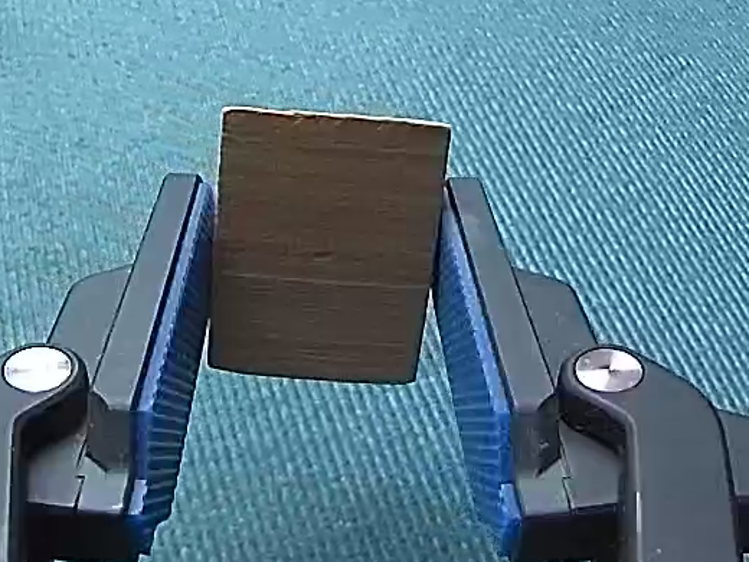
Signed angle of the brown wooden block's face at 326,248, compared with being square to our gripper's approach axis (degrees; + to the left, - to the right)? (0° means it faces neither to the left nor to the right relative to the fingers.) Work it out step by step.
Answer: Normal (right, down, forward): x=0.03, y=0.40, z=-0.92
Fingers: x=-0.07, y=-0.58, z=0.81
Result: 3
